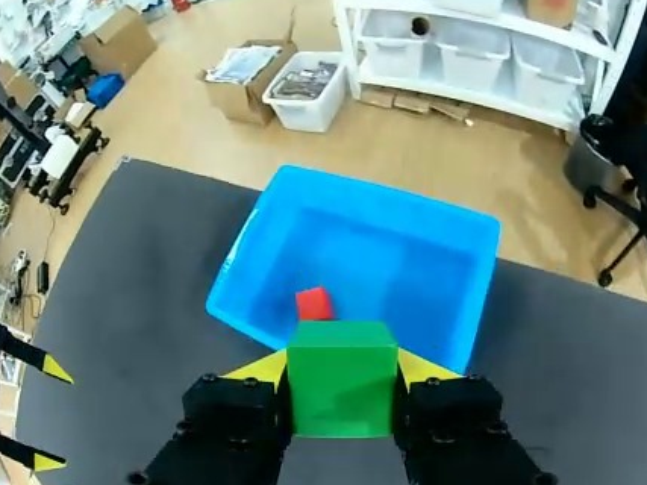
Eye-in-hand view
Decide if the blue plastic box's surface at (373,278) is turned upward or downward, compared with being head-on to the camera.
Up.
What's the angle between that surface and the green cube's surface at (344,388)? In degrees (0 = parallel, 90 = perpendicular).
27°.
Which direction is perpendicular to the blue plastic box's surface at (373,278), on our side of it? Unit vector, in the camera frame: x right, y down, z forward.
x=-0.24, y=-0.40, z=-0.88
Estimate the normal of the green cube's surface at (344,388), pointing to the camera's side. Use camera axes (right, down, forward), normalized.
x=-0.05, y=0.00, z=-1.00
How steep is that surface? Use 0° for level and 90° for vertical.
27°.
